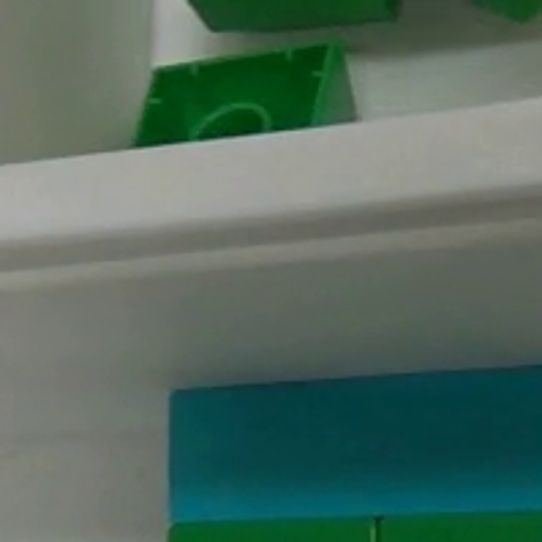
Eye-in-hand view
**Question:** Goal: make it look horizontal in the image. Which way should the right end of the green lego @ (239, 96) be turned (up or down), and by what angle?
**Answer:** turn it down by 7°

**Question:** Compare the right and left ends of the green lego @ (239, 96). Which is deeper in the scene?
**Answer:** the left end

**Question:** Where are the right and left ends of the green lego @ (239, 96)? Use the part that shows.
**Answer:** (350, 82) and (127, 111)

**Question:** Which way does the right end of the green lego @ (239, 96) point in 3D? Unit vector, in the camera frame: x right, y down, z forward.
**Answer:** x=0.92, y=-0.08, z=-0.39

